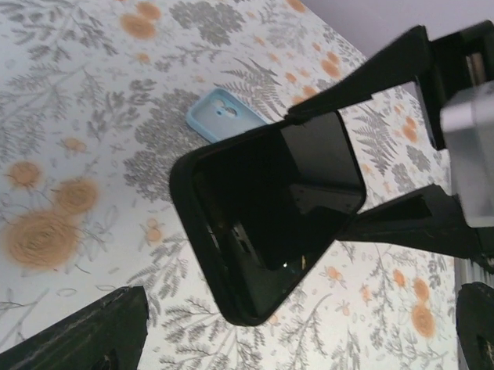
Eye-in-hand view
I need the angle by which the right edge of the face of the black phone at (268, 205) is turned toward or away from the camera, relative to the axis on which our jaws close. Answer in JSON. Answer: {"direction": "away", "degrees": 54}
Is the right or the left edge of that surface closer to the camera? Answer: Left
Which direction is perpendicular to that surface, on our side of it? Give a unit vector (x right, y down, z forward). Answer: (0.71, -0.20, -0.67)
